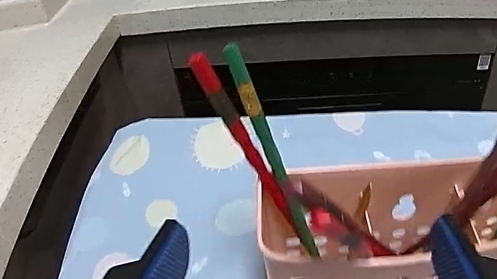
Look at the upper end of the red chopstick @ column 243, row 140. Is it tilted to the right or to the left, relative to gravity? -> left
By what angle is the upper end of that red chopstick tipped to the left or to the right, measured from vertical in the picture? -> left by 31°
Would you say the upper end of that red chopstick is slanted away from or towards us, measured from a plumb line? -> away
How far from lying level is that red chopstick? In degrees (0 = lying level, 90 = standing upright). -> 67°
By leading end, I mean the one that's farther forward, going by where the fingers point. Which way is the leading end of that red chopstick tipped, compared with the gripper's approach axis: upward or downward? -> down
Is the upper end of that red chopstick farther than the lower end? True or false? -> false
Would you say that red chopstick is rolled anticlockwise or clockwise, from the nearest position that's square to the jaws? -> anticlockwise
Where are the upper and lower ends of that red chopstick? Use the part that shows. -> column 193, row 53 and column 296, row 226
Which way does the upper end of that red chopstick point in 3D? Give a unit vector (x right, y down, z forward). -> x=-0.44, y=-0.75, z=-0.50
